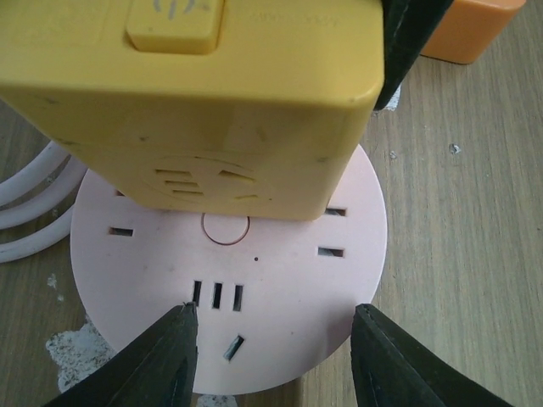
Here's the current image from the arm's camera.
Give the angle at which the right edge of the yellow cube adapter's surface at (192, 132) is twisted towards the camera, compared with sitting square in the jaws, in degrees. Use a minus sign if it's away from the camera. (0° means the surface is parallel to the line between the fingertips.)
5

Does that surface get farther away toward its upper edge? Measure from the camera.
no

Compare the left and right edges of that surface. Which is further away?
left

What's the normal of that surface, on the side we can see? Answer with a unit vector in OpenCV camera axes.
[-0.07, 0.94, -0.32]

